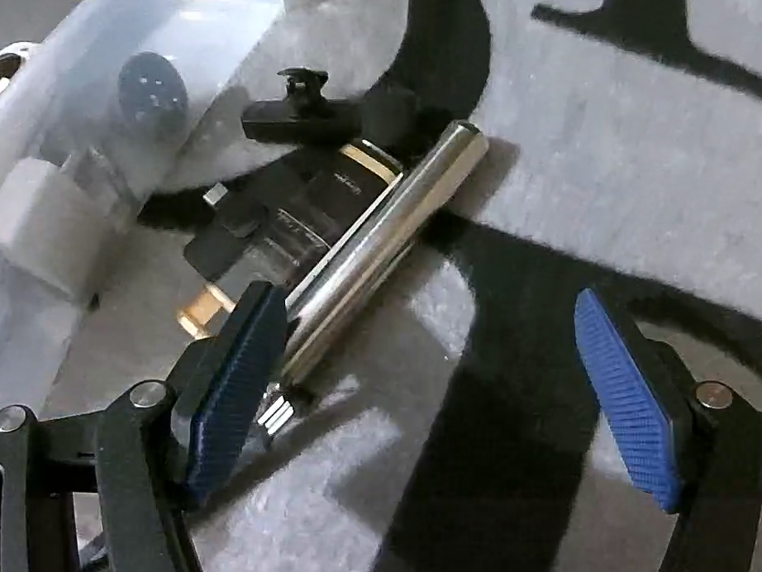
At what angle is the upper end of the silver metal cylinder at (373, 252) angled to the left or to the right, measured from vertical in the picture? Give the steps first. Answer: Ends: upper (475, 127); lower (271, 376)
Result: to the right by 39 degrees
